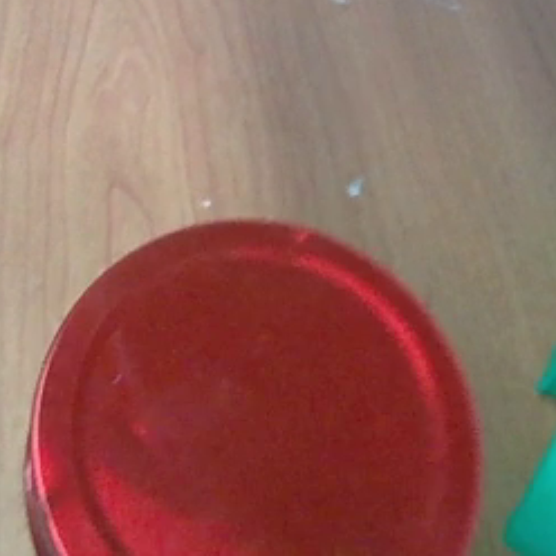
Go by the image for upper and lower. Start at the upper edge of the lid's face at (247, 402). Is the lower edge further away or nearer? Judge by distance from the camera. nearer
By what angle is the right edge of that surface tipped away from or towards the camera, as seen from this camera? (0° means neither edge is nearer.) away by 7°
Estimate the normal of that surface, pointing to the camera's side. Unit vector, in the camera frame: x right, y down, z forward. (0.14, -0.45, -0.88)
